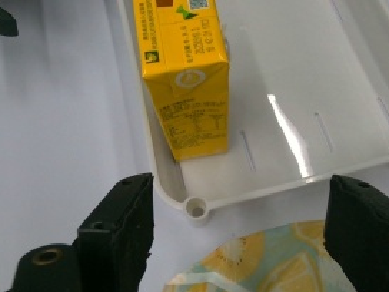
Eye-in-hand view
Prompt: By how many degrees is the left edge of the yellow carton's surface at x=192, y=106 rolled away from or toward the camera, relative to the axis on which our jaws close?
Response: toward by 11 degrees

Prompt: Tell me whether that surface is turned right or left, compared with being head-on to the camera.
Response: right

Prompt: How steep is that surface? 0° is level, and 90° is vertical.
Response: 88 degrees

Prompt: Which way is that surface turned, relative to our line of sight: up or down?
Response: down

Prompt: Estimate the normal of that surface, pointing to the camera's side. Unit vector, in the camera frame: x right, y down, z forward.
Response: (0.17, 0.88, -0.44)

